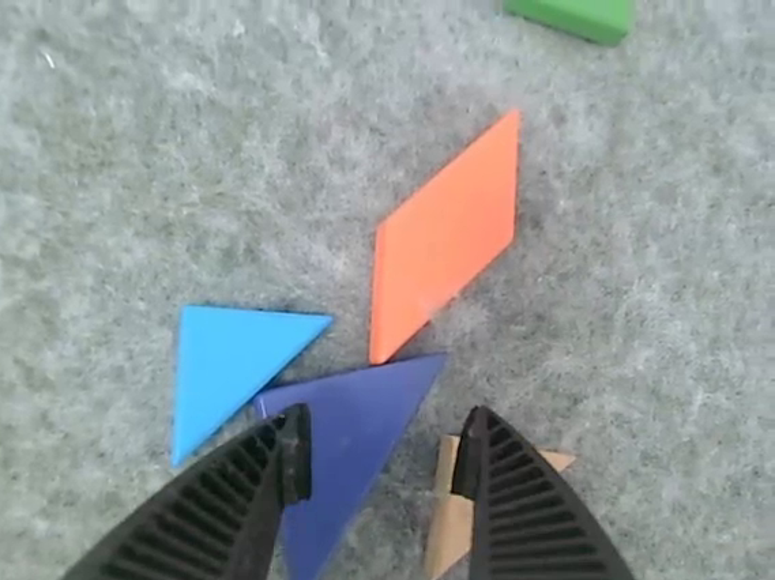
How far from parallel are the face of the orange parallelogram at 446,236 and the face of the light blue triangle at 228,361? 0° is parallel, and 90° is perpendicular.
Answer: 2 degrees
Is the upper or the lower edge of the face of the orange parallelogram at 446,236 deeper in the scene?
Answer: Upper
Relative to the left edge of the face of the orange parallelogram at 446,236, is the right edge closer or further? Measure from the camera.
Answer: Further
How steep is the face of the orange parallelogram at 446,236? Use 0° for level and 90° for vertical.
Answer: 2 degrees
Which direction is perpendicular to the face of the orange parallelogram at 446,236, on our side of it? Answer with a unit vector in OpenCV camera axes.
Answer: [0.29, -0.11, -0.95]
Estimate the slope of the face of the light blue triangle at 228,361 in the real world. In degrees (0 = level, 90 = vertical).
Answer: 2 degrees
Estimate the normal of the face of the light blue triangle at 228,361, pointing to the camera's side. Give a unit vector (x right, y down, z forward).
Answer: [0.31, -0.08, -0.95]
